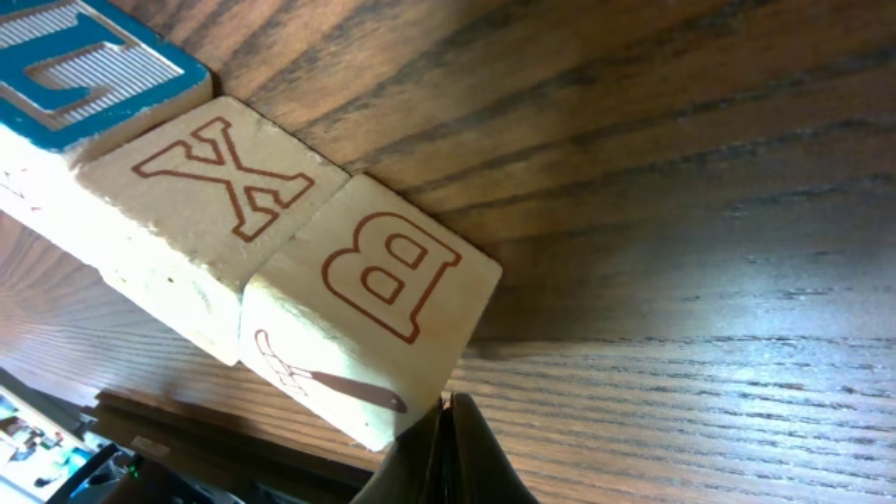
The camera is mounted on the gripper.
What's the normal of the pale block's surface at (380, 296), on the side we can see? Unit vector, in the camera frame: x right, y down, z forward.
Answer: [0.32, -0.49, -0.81]
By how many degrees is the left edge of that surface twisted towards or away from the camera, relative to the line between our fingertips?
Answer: 18 deg towards.
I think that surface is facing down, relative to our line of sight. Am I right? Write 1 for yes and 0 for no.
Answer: 0
